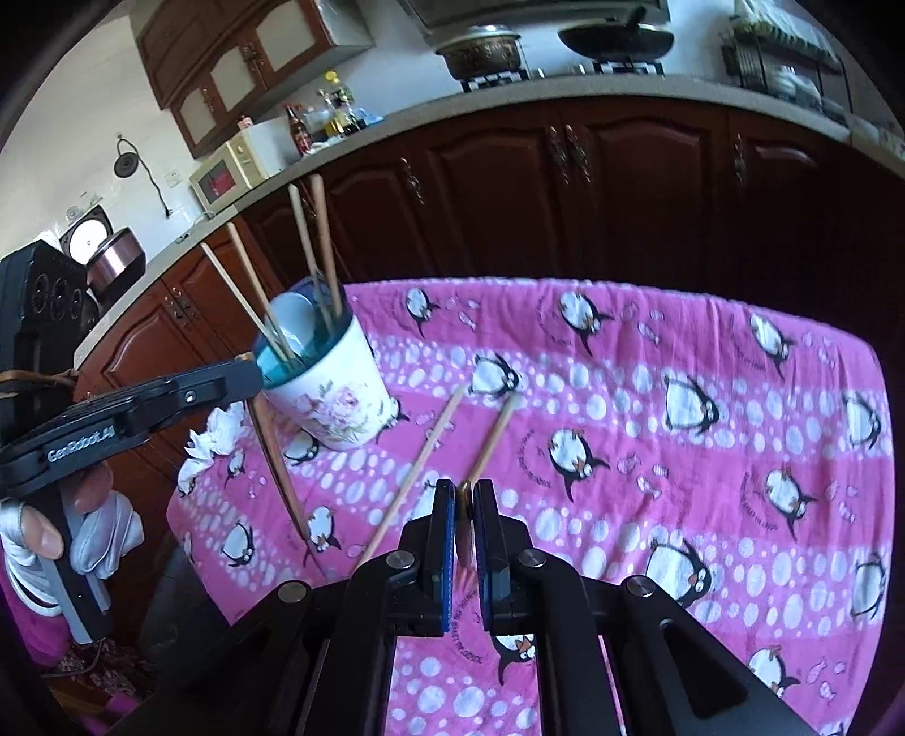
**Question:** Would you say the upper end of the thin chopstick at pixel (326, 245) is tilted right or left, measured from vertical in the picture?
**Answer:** left

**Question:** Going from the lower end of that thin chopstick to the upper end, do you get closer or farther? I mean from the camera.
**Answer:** closer

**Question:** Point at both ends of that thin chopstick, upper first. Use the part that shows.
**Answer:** (316, 173) and (339, 318)

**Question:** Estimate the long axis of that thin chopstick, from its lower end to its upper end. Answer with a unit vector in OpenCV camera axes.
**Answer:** [-0.04, -0.84, -0.53]

